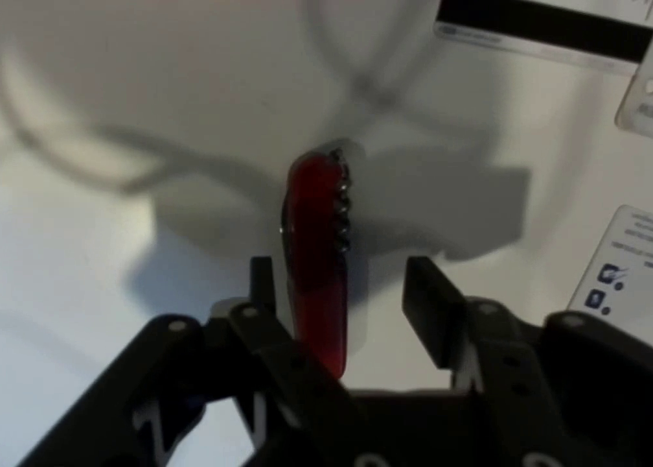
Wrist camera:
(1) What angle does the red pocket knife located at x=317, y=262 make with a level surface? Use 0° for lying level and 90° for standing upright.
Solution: 0°
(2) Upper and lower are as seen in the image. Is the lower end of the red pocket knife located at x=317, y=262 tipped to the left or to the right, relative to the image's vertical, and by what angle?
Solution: 3° to the right
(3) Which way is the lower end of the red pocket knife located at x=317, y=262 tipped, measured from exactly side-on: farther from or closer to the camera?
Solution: Farther from the camera
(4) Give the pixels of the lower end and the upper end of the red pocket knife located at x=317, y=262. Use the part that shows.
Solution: x=323, y=377 and x=310, y=151
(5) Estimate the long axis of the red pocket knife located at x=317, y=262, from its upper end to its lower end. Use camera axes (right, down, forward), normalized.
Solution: (0.05, 0.96, 0.27)
